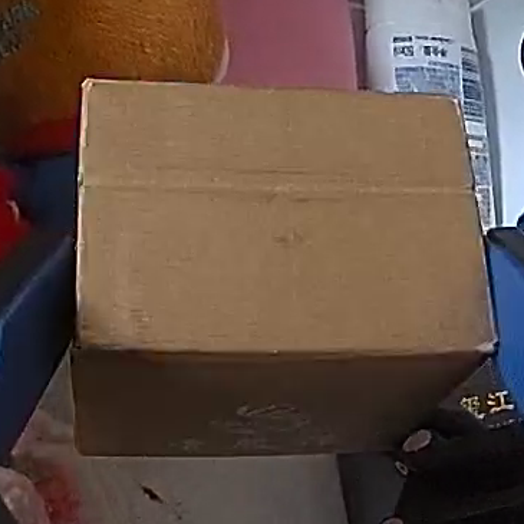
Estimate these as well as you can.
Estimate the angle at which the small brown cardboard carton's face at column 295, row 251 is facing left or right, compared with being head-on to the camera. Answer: Right by 10 degrees
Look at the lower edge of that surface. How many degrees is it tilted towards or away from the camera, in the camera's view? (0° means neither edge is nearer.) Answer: Towards by 26 degrees
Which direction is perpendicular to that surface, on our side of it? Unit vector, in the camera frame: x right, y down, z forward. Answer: [0.13, -0.42, -0.90]
